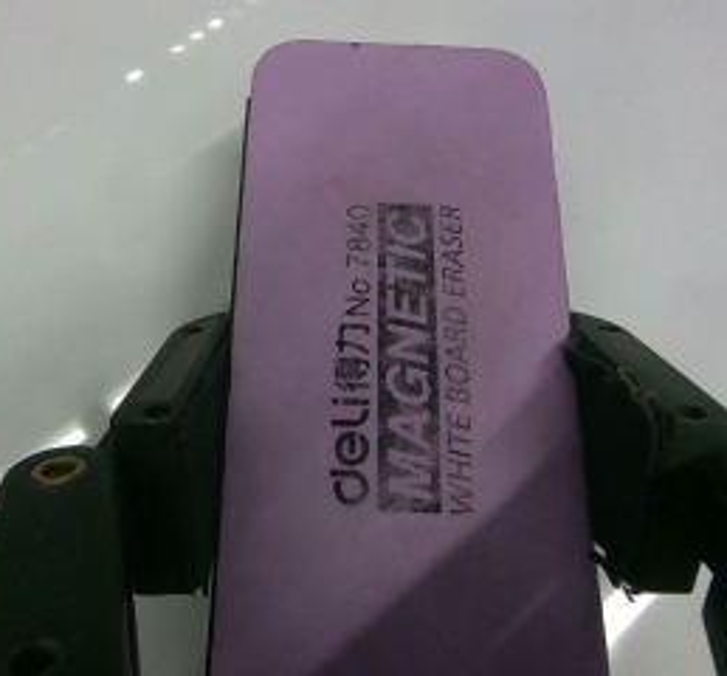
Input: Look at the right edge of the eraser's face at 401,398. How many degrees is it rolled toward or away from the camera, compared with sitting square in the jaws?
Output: 2 degrees away
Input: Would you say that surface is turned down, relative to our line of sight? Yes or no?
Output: no
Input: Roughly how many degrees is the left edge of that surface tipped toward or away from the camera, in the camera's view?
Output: 8 degrees toward
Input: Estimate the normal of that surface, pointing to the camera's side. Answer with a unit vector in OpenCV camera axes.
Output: [0.08, -0.30, -0.95]
